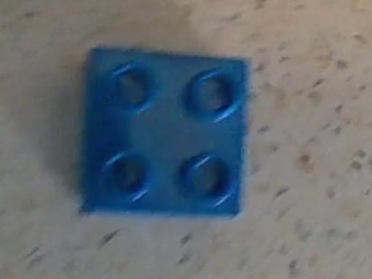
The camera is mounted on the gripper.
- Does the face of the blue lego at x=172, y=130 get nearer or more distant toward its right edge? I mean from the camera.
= more distant
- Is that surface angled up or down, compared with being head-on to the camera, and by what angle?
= 3° up
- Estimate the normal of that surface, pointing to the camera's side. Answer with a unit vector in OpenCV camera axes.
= [0.22, -0.04, -0.98]
